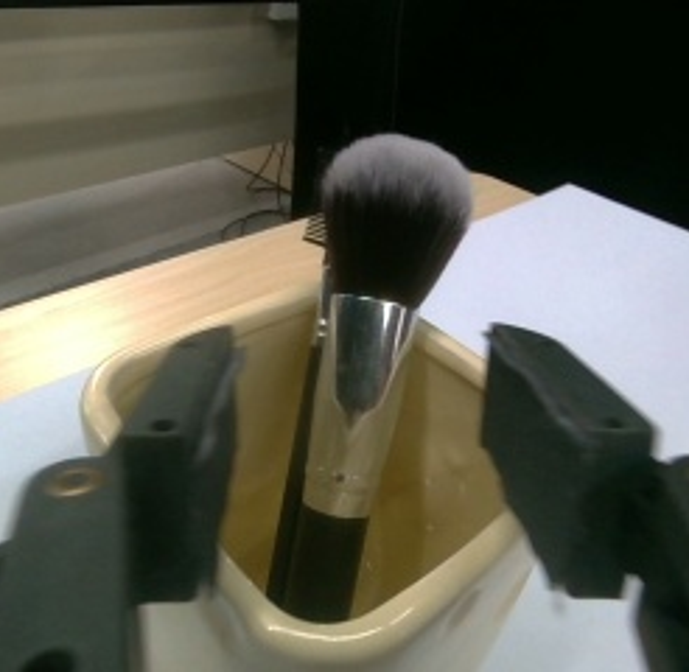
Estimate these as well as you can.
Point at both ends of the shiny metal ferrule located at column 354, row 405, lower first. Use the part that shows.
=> column 332, row 515 and column 374, row 299
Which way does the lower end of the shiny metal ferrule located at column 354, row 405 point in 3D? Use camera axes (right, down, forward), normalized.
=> x=-0.19, y=0.98, z=0.11
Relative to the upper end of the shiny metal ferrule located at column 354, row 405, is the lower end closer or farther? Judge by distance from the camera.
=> Farther.
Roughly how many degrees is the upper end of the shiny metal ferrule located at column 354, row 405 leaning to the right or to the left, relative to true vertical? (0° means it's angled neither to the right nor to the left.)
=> 0°.
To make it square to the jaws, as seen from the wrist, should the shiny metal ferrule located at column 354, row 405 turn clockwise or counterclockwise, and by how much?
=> Turn it CCW by 10°.
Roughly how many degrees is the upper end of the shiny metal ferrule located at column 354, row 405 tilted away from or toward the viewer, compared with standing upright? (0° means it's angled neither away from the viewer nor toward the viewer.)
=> Away by 30°.
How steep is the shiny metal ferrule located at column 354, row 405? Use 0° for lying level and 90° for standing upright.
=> 60°.
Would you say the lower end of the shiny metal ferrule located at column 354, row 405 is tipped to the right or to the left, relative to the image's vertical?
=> Left.
